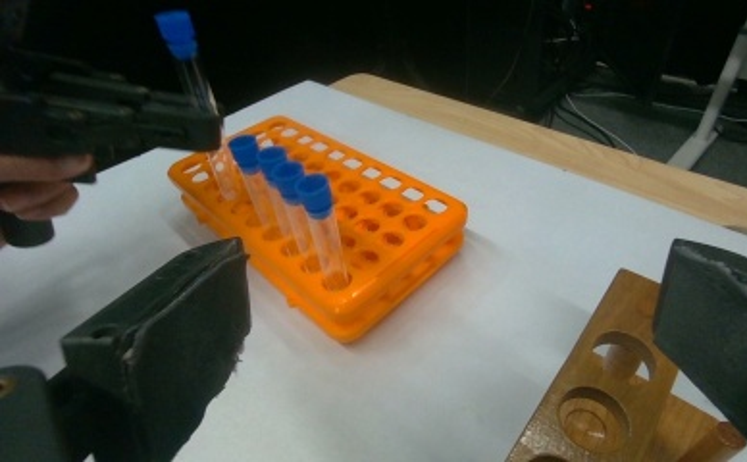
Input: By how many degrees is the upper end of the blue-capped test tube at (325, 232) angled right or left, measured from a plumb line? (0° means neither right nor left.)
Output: 2 degrees right
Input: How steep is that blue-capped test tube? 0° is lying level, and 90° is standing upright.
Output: 84 degrees
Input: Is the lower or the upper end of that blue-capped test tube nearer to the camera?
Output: the upper end
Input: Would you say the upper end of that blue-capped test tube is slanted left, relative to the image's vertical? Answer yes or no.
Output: yes
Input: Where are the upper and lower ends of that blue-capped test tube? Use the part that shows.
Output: (311, 174) and (338, 290)
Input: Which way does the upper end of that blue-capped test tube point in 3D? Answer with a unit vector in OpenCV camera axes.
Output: [-0.07, -0.68, -0.73]
